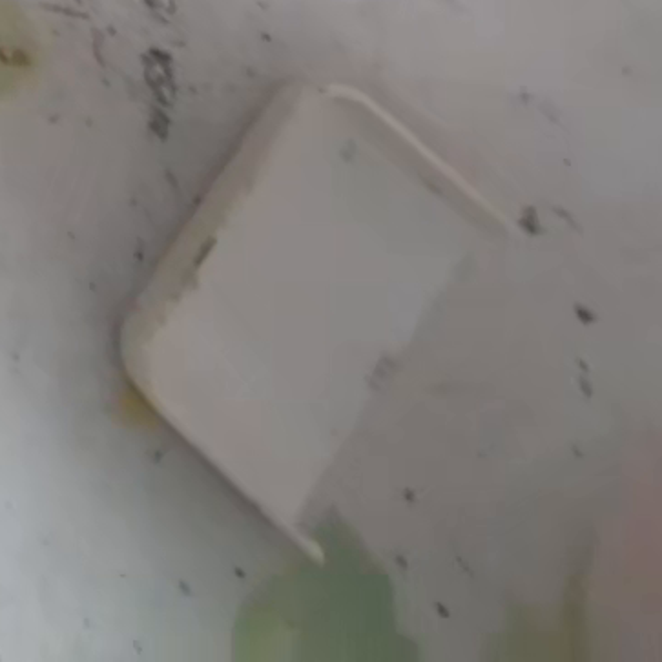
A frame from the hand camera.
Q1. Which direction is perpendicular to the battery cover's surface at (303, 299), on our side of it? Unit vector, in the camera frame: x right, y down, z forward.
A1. [0.51, 0.27, -0.81]

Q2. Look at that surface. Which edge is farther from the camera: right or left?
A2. The right edge.

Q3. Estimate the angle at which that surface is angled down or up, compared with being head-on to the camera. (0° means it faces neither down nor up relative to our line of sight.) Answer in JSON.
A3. {"direction": "down", "degrees": 18}

